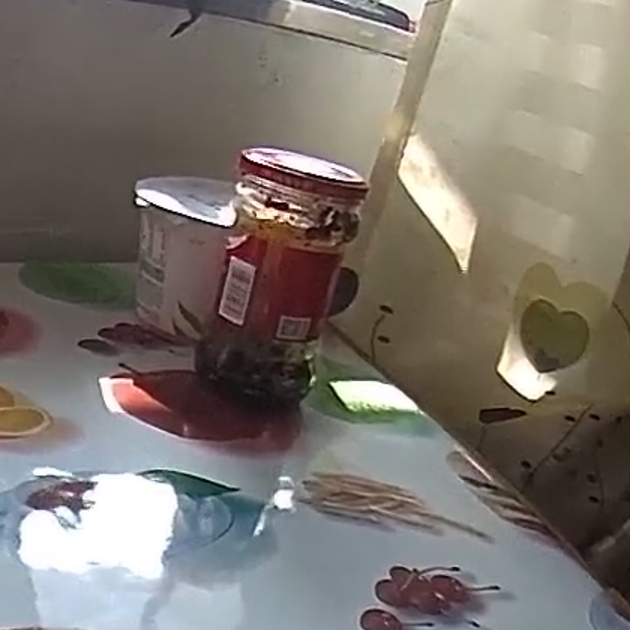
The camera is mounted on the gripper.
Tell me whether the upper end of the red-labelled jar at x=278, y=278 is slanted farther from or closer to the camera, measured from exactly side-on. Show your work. Ends: upper x=313, y=156; lower x=243, y=402
Axis, lower to upper (right, down, forward): x=0.29, y=-0.91, z=-0.30
Result: closer
